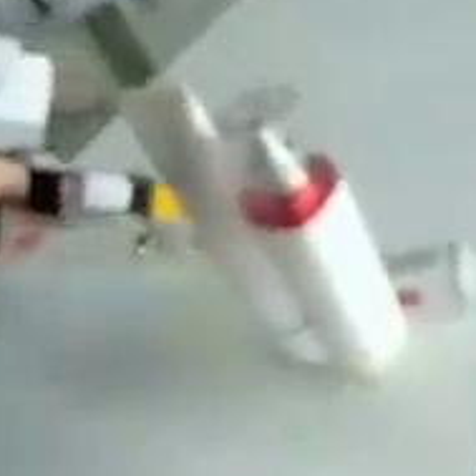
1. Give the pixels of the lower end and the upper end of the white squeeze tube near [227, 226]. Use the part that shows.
[309, 368] and [145, 84]
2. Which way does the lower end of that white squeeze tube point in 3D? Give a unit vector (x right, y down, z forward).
(0.43, 0.75, 0.51)
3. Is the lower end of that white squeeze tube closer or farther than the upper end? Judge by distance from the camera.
Farther
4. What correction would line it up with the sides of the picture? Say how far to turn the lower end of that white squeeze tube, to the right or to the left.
Turn it 30° left
